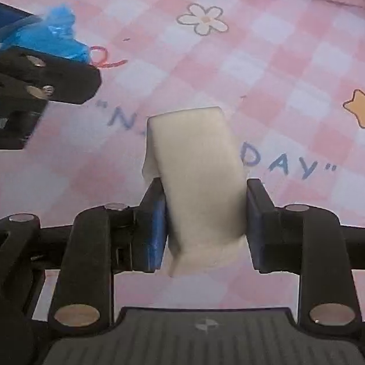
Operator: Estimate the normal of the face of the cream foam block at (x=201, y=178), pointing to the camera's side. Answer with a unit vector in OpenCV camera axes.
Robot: (0.09, -0.43, -0.90)
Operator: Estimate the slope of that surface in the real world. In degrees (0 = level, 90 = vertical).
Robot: 2°.
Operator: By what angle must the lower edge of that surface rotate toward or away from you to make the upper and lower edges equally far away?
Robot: Turn it away from me by 27°.
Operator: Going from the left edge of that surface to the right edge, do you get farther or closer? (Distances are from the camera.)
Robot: Farther.
